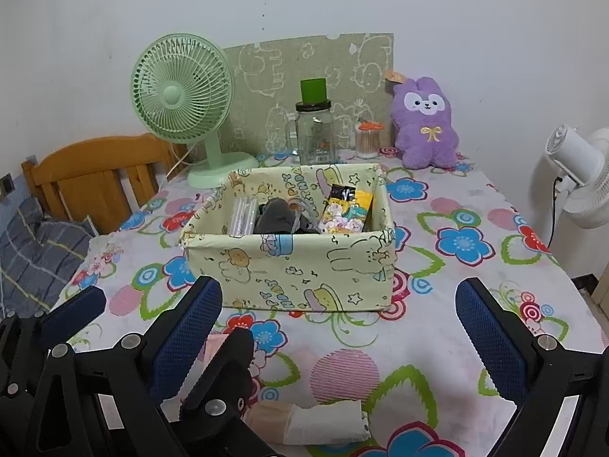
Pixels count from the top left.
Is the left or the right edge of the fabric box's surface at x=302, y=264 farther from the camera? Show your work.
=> Normal (right, down, forward): [-0.12, 0.59, -0.80]
Result: Left.
